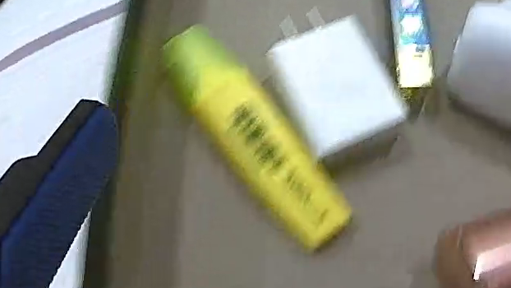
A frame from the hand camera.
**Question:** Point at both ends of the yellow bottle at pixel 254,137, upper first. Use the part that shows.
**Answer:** 177,33 and 337,237

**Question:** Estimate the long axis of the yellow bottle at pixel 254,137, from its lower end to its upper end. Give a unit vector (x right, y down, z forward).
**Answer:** x=-0.59, y=-0.78, z=0.21

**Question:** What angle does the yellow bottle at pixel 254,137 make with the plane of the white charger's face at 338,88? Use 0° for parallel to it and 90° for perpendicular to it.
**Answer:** 4°

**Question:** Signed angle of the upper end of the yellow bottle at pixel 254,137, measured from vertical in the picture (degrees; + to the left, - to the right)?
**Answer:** 38

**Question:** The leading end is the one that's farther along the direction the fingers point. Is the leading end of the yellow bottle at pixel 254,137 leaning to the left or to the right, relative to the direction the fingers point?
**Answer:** left

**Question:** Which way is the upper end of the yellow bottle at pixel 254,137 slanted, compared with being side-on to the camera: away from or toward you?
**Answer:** away

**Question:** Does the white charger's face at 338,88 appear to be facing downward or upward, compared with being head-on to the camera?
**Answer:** up

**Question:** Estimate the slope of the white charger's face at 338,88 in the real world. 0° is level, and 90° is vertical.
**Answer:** 2°

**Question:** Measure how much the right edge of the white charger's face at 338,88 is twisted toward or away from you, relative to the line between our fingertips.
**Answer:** away by 1°

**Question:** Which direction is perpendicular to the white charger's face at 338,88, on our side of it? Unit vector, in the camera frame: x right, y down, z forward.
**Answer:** x=-0.07, y=-0.29, z=-0.95

